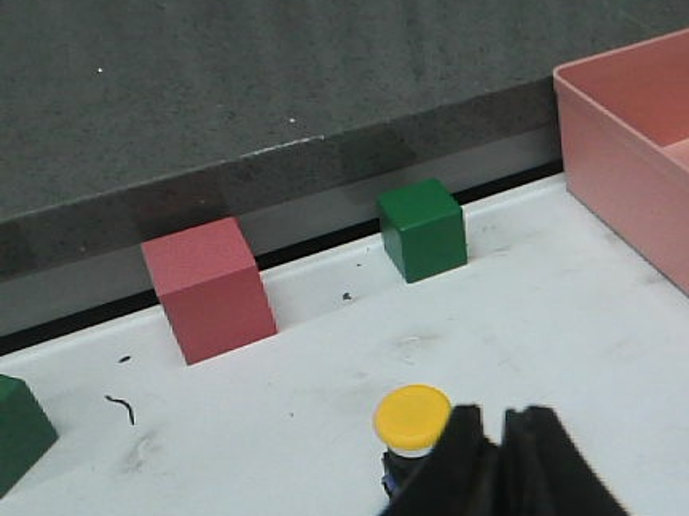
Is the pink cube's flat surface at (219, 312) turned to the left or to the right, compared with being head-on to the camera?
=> right
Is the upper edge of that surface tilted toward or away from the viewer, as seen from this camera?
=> toward
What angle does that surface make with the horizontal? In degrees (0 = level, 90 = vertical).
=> 90°
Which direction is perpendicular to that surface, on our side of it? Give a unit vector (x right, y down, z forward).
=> x=0.33, y=0.53, z=-0.78
